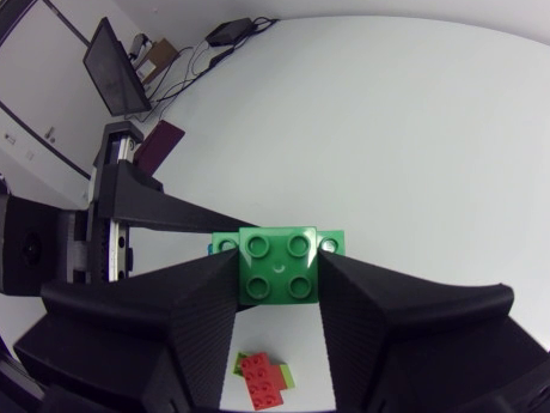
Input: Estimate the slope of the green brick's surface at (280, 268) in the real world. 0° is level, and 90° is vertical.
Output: 38°
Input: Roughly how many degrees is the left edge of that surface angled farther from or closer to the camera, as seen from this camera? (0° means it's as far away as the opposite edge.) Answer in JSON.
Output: {"direction": "farther", "degrees": 1}
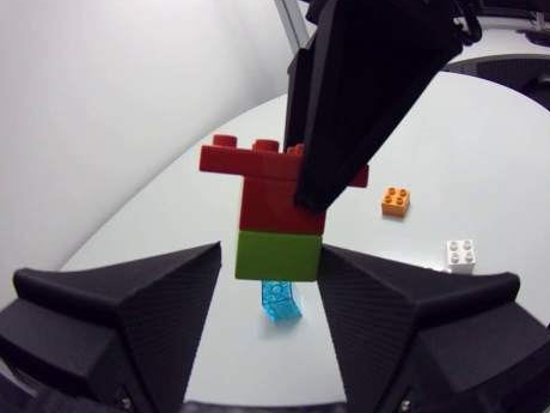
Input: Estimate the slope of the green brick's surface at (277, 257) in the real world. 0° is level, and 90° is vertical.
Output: 66°
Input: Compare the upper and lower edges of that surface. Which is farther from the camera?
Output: Lower
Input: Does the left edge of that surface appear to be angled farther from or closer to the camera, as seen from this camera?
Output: Closer
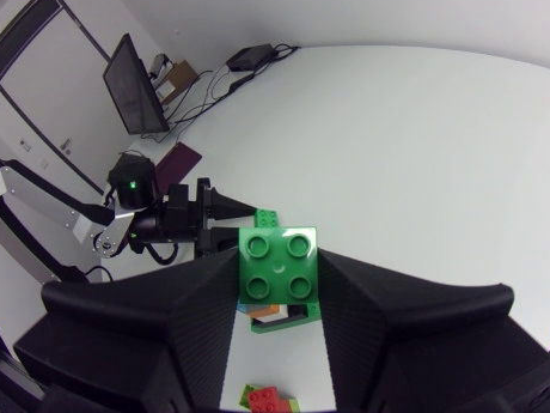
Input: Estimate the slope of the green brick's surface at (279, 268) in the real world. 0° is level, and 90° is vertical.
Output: 40°
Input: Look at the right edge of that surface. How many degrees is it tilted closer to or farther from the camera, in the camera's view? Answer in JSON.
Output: {"direction": "none", "degrees": 0}
